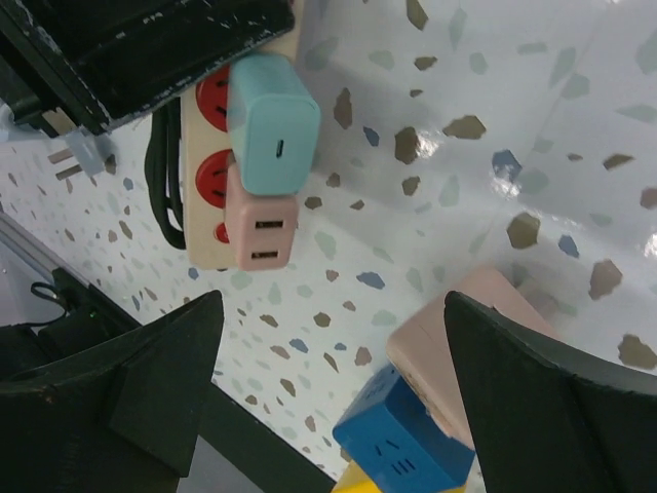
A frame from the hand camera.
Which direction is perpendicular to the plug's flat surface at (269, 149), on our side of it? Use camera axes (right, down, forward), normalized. (0.29, 0.65, -0.70)
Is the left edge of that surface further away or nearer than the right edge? Nearer
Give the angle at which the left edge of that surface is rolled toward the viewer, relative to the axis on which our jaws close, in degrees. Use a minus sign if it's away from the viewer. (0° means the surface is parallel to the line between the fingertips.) 18
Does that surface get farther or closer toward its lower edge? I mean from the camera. Farther
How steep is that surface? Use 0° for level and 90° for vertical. 52°
